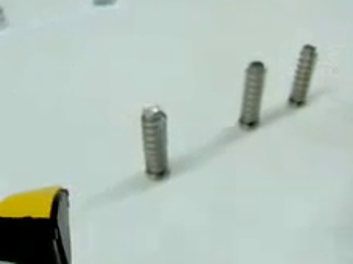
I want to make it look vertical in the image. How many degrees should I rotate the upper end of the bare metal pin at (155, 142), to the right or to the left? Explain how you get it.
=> Ends: upper (153, 106); lower (157, 178)
Result: Turn it to the right by 3 degrees.
